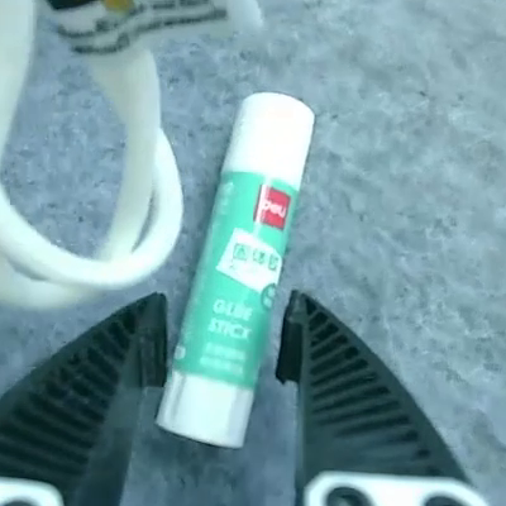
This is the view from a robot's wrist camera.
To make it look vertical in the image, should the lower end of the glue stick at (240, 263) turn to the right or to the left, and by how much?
Turn it 12 deg right.

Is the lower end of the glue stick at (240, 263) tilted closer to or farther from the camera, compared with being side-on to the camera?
Closer.

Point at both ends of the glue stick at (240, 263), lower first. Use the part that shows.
(201, 442) and (276, 94)

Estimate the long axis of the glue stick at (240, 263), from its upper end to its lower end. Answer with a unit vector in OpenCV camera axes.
x=-0.20, y=0.96, z=-0.20

